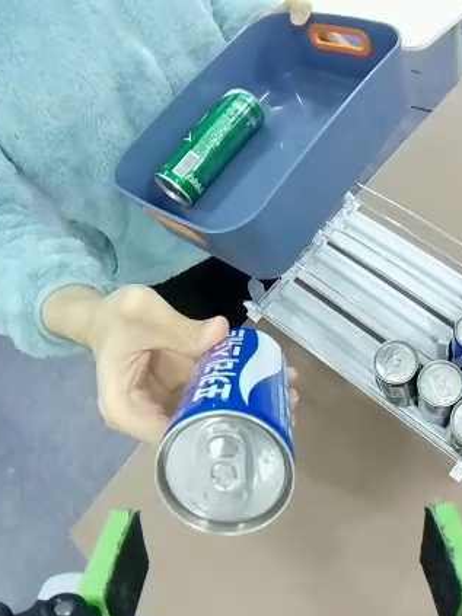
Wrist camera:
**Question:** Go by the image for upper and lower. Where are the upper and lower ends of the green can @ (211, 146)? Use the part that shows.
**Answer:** (256, 97) and (169, 196)

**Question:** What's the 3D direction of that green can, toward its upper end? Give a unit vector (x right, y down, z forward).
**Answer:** x=0.59, y=-0.80, z=0.14

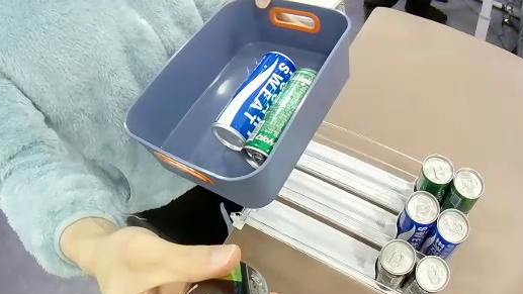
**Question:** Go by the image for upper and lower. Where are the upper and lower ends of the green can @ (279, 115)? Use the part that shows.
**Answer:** (309, 67) and (249, 164)

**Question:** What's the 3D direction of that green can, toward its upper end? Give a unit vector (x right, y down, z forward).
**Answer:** x=0.46, y=-0.74, z=0.49

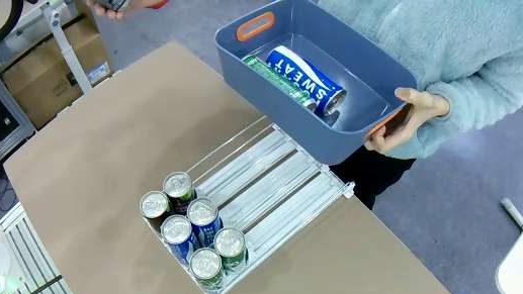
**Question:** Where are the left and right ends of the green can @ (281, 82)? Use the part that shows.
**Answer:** (245, 56) and (316, 108)

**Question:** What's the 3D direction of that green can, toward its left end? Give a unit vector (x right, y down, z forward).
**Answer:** x=-0.74, y=-0.61, z=0.29

